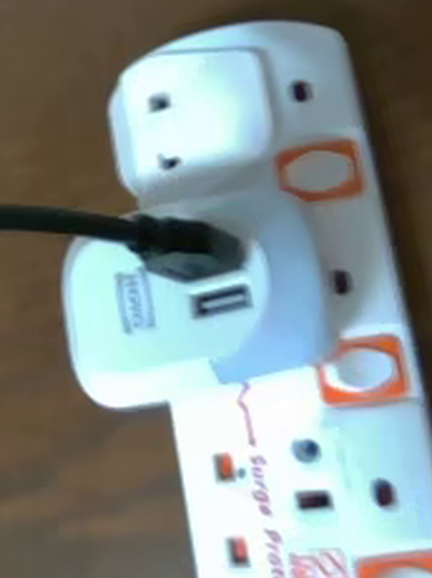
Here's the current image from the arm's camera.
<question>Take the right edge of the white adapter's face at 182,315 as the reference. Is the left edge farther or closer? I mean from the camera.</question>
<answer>farther</answer>
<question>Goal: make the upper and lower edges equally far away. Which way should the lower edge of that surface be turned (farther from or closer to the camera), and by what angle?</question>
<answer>turn it 5° farther from the camera</answer>
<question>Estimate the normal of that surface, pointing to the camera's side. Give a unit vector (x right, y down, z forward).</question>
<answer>(-0.28, -0.11, -0.95)</answer>
